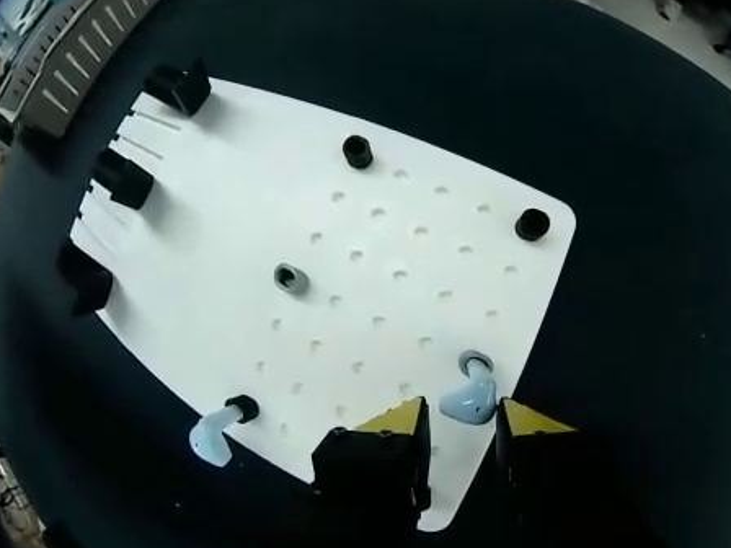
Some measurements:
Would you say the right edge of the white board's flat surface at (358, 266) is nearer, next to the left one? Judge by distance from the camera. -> yes
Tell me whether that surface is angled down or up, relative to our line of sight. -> up
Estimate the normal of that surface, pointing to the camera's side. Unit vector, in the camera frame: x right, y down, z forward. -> (-0.18, -0.16, -0.97)
